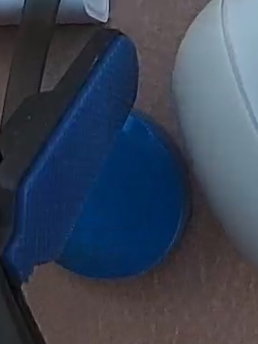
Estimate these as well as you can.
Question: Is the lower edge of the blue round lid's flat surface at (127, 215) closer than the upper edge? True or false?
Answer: false

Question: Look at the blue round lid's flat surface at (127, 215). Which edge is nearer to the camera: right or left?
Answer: the right edge

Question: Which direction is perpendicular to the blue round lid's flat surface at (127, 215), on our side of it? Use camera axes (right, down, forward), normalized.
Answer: [-0.19, 0.20, -0.96]

